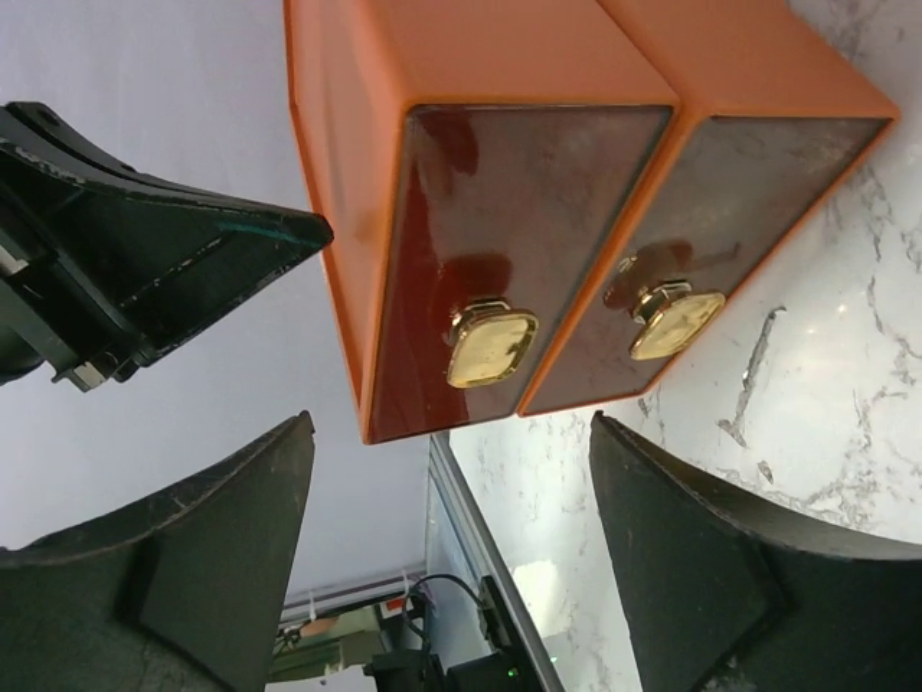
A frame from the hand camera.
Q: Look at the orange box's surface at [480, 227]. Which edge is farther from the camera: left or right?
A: right
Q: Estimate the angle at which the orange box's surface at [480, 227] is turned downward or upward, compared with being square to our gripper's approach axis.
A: down by 8°
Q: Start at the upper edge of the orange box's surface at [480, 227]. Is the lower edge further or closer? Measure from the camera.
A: further
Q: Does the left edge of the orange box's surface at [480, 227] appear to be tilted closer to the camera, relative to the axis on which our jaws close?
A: yes
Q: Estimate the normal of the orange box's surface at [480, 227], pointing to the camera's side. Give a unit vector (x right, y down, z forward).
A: x=0.28, y=0.81, z=-0.52
